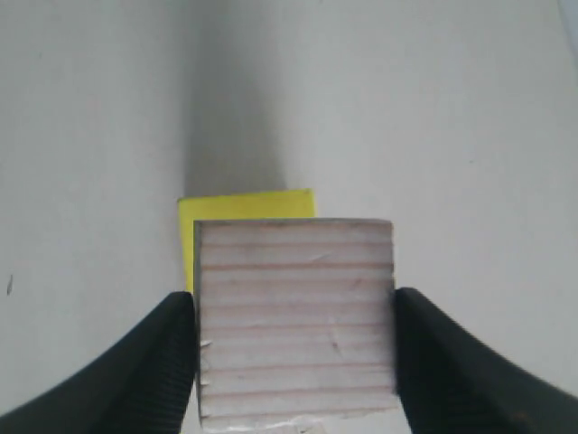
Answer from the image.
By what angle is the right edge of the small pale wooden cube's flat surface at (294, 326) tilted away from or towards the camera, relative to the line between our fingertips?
away by 10 degrees

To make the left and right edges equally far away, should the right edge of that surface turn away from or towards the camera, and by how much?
turn it towards the camera by 12 degrees

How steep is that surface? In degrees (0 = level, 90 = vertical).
3 degrees

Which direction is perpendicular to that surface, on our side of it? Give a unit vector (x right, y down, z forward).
(0.19, -0.07, -0.98)

